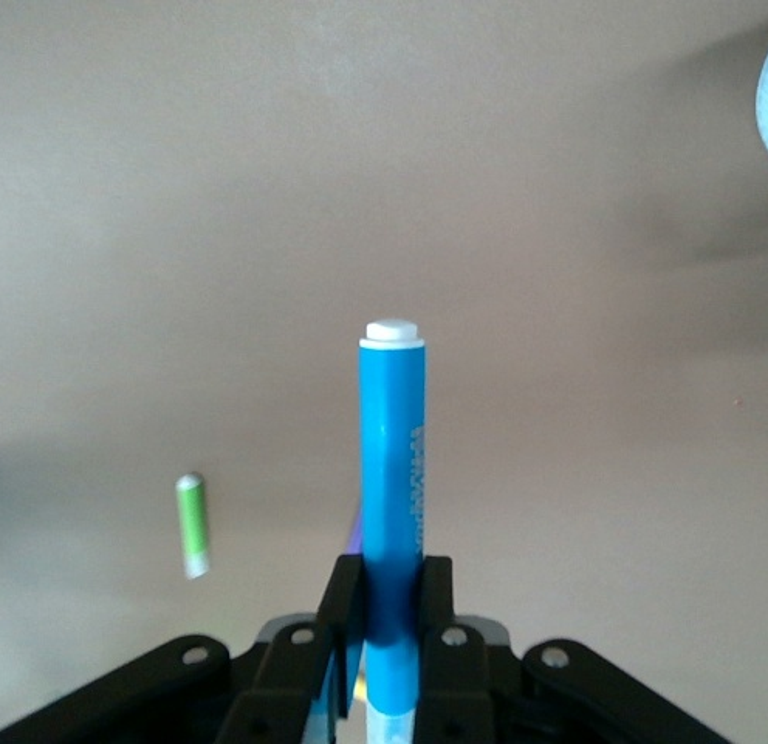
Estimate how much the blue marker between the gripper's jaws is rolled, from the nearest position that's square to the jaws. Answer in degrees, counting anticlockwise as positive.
-2
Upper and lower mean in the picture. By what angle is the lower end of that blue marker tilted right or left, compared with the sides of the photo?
left by 1 deg
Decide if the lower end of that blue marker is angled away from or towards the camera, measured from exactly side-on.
away from the camera
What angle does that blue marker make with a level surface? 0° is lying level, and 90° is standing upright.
21 deg
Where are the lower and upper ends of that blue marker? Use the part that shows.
388,743 and 395,320
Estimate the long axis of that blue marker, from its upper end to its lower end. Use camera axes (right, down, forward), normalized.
(-0.01, 0.98, 0.18)
